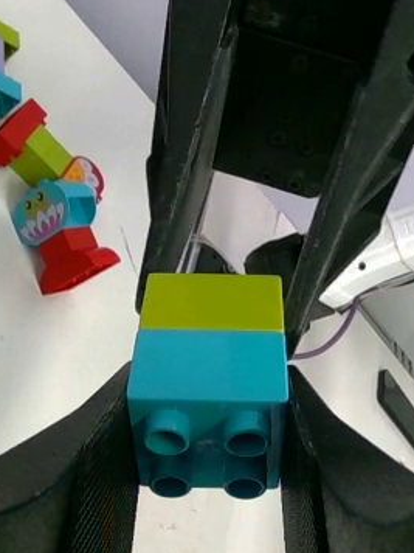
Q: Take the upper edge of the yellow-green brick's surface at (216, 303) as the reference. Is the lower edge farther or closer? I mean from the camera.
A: Closer
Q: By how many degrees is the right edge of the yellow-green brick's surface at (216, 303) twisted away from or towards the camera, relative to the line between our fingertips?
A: 1 degree away
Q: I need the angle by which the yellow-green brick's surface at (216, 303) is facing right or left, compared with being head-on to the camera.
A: 1 degree left
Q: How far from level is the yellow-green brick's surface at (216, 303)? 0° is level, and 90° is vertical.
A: 54 degrees
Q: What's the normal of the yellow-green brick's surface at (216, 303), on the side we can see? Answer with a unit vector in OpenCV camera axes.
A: [-0.02, -0.77, -0.64]
